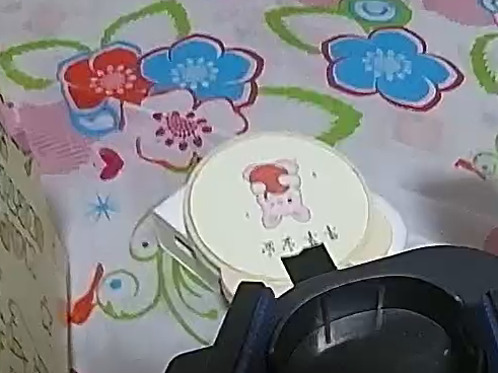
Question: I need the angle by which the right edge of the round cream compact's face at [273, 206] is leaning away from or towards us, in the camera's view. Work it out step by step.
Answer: Normal (right, down, forward): x=0.03, y=-0.61, z=-0.79
Result: away by 4°

